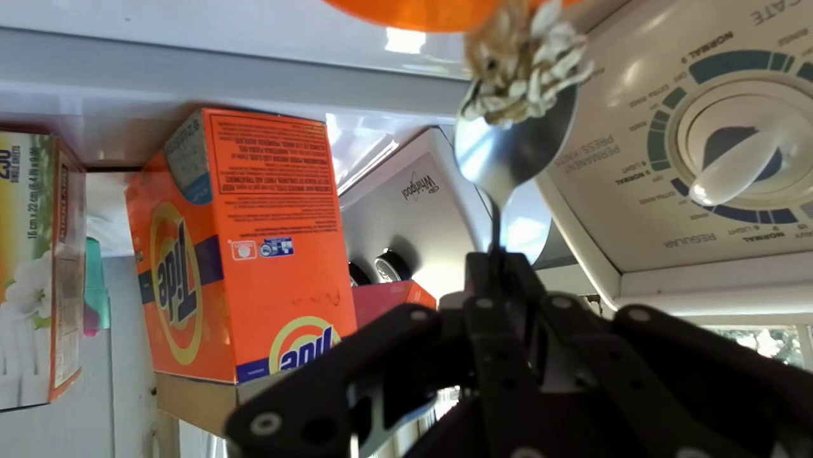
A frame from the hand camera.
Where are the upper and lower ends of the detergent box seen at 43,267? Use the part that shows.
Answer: 43,134 and 43,403
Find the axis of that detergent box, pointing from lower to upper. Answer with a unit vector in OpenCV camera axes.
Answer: x=-0.08, y=-0.99, z=0.11
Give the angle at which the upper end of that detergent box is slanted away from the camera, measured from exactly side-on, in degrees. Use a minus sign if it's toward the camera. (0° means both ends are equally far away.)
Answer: 5
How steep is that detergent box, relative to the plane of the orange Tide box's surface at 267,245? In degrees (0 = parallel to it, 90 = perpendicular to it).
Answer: 2 deg.
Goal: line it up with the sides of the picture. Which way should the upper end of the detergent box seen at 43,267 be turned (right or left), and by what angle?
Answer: 0 deg.
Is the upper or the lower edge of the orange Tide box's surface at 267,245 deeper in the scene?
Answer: Upper.
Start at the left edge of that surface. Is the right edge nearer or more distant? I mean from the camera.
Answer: More distant.
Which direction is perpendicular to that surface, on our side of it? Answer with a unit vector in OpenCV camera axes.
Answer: x=0.67, y=-0.17, z=-0.73
